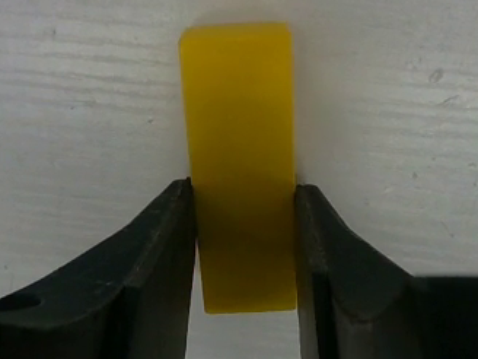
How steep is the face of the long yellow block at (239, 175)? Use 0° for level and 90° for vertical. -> 2°.
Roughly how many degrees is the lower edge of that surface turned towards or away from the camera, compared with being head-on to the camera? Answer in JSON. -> {"direction": "away", "degrees": 25}
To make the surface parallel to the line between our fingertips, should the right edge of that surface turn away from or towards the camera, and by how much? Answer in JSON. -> {"turn": "towards", "degrees": 1}
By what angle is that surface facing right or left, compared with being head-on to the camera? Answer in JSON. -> {"direction": "left", "degrees": 1}
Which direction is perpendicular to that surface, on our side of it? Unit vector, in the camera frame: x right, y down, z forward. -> (-0.02, 0.43, -0.90)
